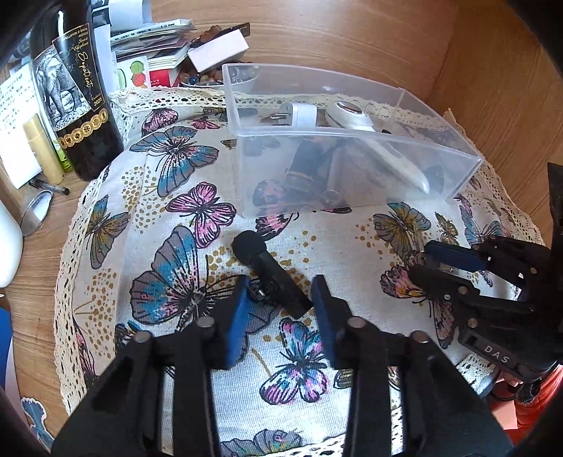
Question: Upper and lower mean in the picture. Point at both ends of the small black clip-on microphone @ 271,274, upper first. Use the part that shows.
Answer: 239,233 and 303,315

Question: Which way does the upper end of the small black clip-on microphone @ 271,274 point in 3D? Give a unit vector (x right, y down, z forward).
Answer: x=-0.61, y=-0.72, z=0.33

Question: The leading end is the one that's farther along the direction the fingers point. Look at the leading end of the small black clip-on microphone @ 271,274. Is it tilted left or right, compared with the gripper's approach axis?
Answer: left

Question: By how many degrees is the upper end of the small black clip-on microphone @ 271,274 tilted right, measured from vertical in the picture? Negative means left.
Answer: -38

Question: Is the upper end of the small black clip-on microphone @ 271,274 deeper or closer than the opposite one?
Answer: deeper

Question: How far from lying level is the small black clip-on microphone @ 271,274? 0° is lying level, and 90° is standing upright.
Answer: 2 deg

